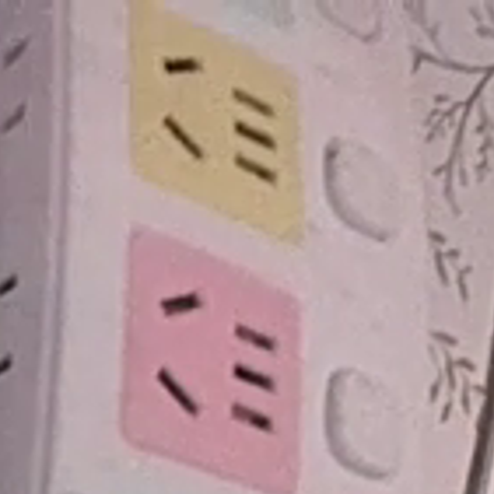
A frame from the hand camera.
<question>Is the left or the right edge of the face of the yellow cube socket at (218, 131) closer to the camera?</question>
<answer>Left</answer>
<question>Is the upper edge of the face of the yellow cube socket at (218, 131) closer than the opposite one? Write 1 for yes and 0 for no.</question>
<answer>0</answer>
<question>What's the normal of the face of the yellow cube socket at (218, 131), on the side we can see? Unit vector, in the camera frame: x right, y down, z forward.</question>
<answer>(0.64, -0.32, -0.70)</answer>
